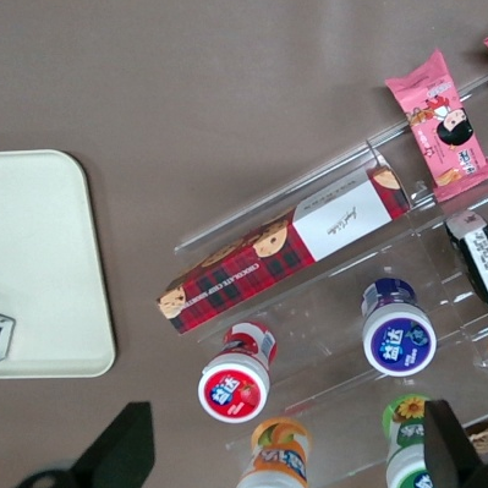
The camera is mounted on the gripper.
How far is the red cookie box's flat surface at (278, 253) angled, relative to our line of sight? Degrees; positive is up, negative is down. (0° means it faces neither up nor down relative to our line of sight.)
-17

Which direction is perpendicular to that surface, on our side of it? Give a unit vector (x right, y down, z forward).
[-0.18, 0.28, -0.94]

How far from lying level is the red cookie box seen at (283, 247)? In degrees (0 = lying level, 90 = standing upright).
0 degrees

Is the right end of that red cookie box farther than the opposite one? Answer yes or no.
no

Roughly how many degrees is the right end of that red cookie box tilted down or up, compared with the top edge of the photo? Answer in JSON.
{"direction": "up", "degrees": 30}

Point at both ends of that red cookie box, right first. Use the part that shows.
(397, 181) and (164, 316)

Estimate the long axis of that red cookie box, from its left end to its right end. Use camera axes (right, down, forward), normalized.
[0.82, -0.49, -0.30]

